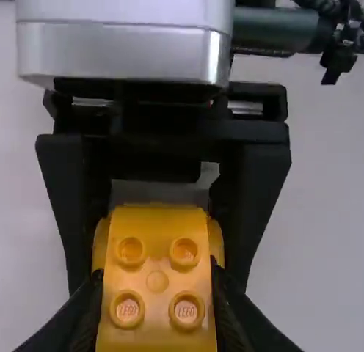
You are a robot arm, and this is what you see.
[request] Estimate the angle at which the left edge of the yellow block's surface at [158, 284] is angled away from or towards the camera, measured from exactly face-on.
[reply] 3° towards the camera
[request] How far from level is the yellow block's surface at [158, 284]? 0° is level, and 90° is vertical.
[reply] 7°
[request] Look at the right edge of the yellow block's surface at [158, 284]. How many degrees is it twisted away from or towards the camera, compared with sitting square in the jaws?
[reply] 3° away from the camera
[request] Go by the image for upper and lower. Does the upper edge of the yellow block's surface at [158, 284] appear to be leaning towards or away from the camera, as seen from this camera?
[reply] away from the camera
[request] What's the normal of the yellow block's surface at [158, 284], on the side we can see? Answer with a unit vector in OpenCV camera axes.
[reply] (0.13, -0.50, -0.85)
